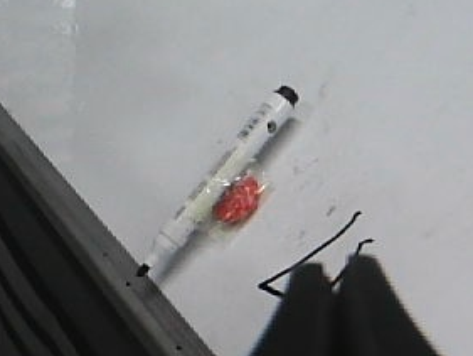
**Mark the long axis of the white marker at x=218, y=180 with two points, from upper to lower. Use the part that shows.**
x=292, y=89 and x=140, y=277

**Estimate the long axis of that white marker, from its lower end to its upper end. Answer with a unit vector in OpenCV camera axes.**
x=0.62, y=-0.78, z=0.08

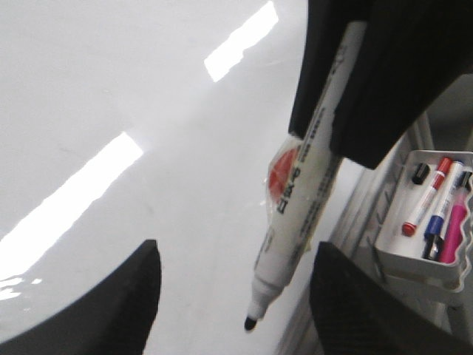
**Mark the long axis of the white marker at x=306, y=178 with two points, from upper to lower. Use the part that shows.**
x=359, y=20 and x=255, y=334

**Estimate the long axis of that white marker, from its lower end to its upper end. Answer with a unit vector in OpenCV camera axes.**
x=0.29, y=-0.94, z=-0.16

